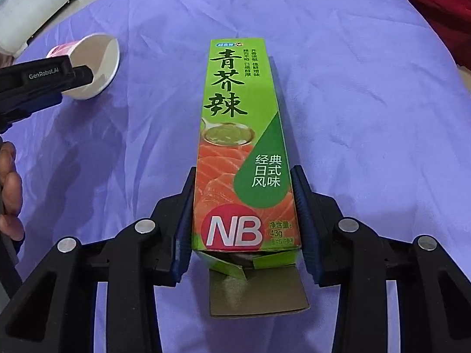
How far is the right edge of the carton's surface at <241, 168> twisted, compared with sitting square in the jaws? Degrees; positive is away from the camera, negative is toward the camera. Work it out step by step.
Normal (right, down, forward): x=-0.02, y=-0.53, z=-0.85
Line between the fingertips: x=1.00, y=0.01, z=-0.04
Result: 1
